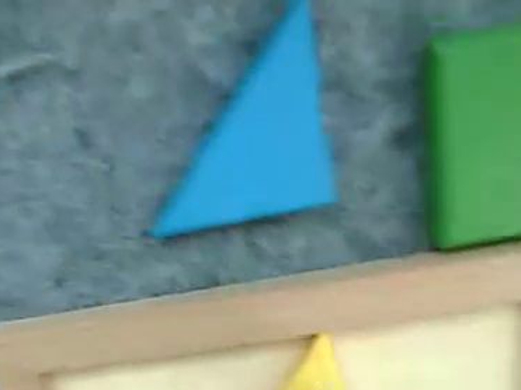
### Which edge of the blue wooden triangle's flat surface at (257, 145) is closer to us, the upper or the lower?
Upper.

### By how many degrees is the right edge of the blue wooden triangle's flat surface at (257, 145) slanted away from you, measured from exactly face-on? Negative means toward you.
4

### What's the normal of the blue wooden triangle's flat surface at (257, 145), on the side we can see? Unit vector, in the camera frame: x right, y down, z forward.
[0.07, 0.22, -0.97]

